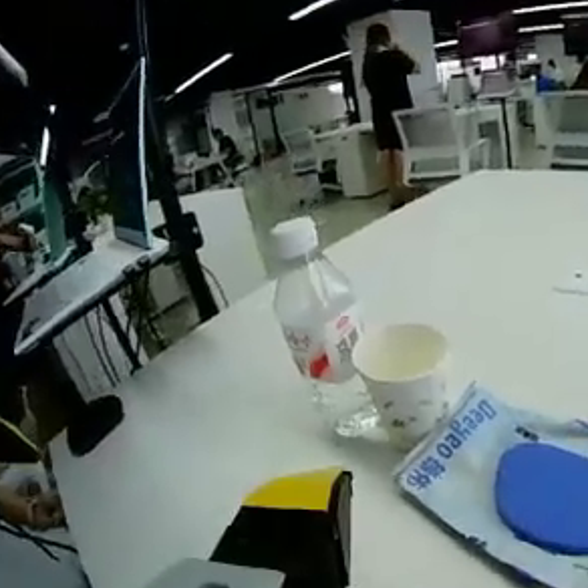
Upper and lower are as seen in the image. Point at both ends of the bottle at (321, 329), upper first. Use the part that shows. (294, 218) and (355, 437)
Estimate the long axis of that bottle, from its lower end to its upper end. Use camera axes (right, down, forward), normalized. (-0.26, -0.94, -0.24)
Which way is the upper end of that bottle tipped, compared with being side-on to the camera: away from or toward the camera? toward
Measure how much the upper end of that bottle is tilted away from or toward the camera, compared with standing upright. away by 8 degrees
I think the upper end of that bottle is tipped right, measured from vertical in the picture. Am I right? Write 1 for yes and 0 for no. 0
